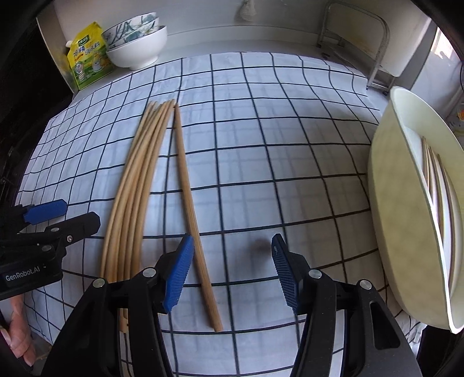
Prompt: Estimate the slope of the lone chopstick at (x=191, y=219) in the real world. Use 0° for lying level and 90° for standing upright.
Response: 0°.

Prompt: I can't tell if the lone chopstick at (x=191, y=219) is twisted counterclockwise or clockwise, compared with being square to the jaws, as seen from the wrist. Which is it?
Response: CCW.

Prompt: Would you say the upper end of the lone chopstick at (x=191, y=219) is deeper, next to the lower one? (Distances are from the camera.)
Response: Yes.

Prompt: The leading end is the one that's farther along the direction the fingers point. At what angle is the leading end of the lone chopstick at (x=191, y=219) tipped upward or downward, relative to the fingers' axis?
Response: Up by 52°.

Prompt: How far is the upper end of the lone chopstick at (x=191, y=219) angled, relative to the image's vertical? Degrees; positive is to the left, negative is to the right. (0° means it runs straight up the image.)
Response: 11

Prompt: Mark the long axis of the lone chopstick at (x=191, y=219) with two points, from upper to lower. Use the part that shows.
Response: (x=176, y=104) and (x=219, y=331)

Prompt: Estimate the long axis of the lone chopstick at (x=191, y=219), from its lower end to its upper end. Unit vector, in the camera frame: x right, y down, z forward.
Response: x=-0.25, y=-0.87, z=0.43

